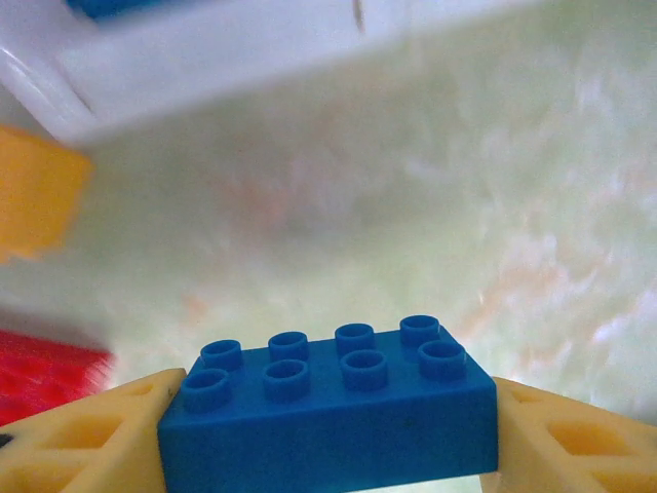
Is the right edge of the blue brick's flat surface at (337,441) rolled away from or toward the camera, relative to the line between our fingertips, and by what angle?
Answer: Away from the camera by 5 deg.
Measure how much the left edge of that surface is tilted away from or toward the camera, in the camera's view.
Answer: Toward the camera by 6 deg.
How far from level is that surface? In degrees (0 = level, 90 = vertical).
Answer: 2 deg.
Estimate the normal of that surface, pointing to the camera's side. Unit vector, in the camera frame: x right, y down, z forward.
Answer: (0.07, 0.07, -1.00)
